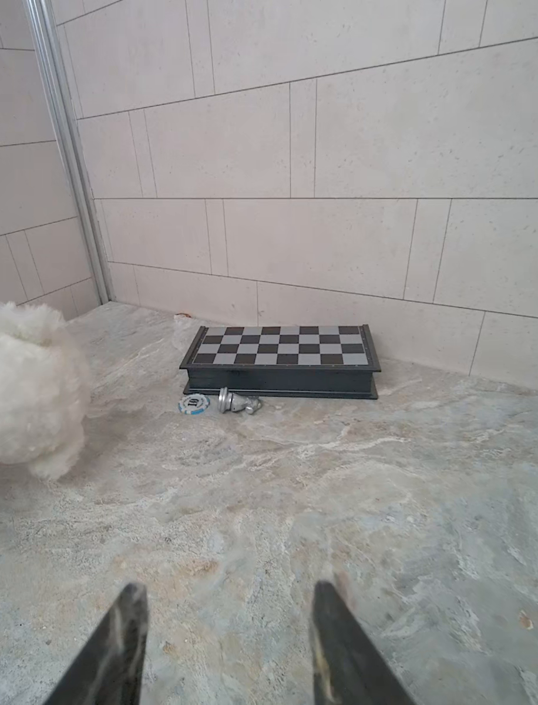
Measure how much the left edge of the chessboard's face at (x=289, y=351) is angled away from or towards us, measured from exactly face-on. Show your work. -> Normal (right, down, forward): (-0.04, -0.88, -0.47)
Result: 1 deg away.
